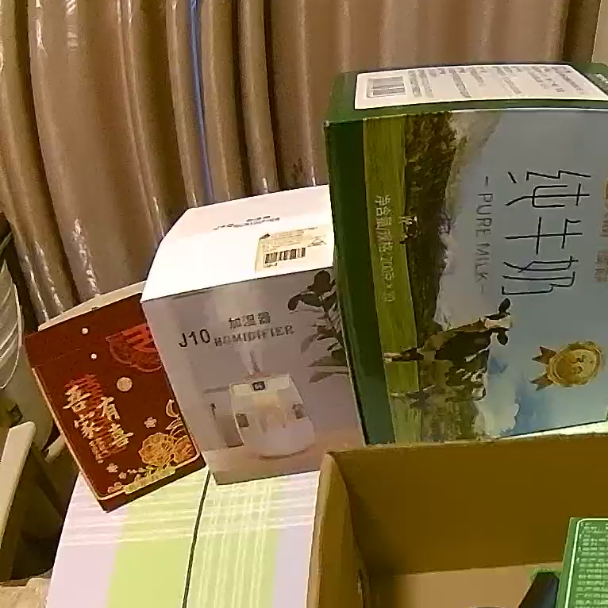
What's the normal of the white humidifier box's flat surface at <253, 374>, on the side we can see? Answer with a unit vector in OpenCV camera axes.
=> (-0.05, 0.55, -0.84)
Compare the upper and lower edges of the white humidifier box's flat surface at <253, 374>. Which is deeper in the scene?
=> lower
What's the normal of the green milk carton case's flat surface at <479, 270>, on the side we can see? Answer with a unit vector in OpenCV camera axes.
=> (-0.03, 0.56, -0.83)
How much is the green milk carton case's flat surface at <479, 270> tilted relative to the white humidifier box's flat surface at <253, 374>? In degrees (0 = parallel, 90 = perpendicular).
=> 1°
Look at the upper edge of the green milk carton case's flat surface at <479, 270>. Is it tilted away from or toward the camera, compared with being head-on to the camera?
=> toward
